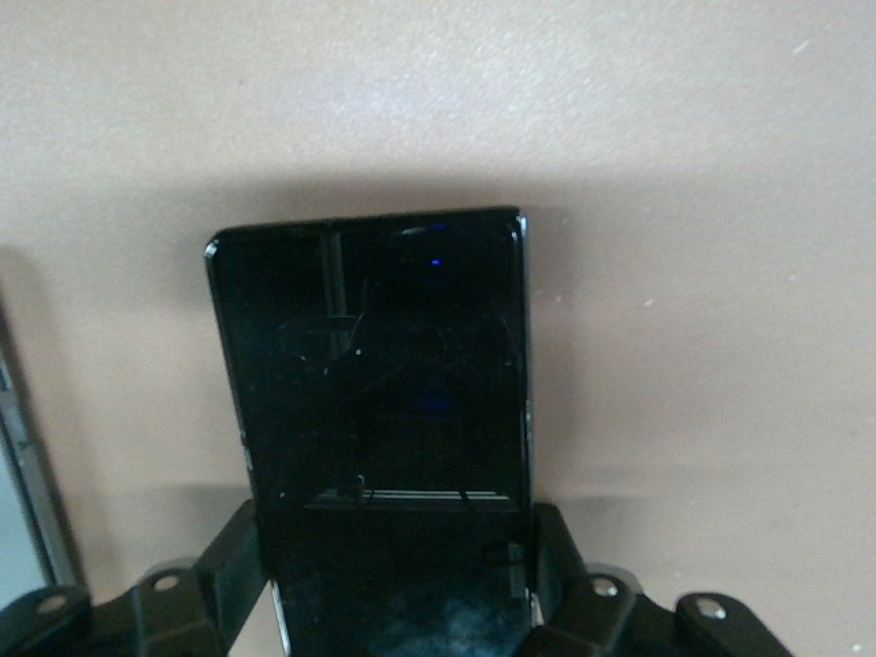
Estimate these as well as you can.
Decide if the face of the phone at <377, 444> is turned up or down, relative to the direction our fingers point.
down

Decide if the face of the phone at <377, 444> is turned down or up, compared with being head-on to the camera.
down

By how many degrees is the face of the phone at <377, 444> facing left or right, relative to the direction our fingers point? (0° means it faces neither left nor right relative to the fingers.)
left by 4°

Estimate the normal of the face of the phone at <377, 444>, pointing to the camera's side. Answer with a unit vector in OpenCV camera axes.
(-0.06, 0.28, -0.96)

